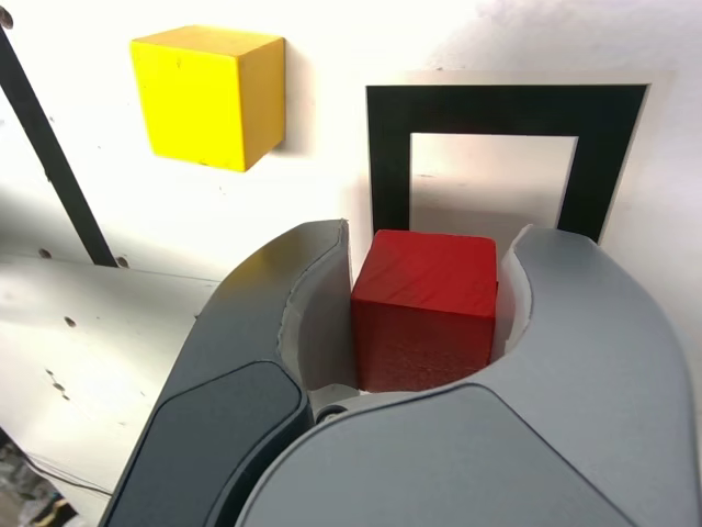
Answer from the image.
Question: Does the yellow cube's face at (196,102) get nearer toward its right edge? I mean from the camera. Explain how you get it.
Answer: Normal (right, down, forward): (-0.24, 0.57, -0.78)
Result: Yes

